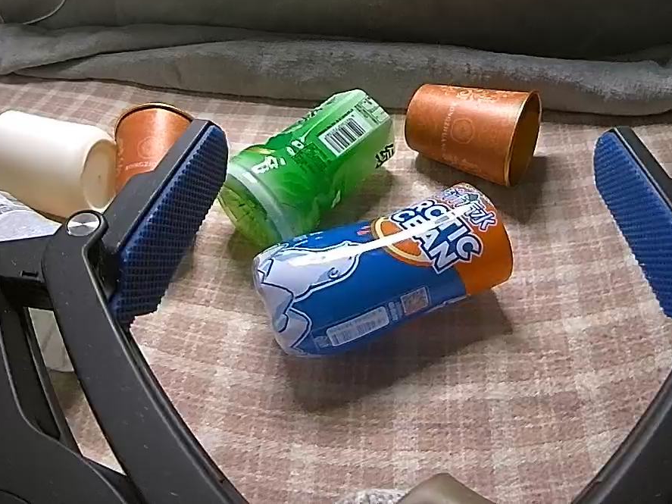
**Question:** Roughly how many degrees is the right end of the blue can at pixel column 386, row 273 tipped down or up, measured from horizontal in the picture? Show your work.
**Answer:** Ends: right column 501, row 217; left column 266, row 317
Result: 23° up

